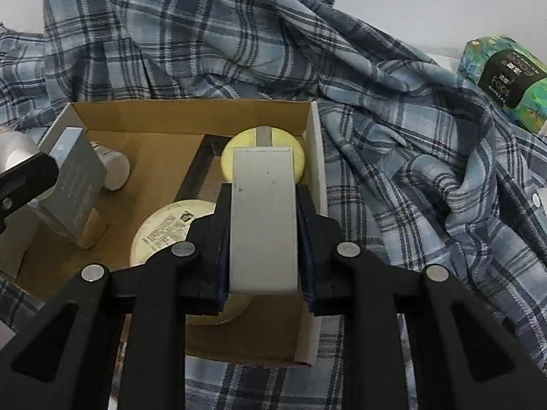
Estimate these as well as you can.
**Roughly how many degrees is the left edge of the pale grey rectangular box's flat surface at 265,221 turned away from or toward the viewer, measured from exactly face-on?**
3 degrees away from the viewer

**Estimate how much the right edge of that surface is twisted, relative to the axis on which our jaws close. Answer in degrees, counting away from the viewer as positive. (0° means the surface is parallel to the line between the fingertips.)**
-4

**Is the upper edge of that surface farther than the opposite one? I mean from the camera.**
yes

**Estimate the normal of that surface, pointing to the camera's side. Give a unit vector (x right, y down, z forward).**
[-0.03, -0.26, -0.97]

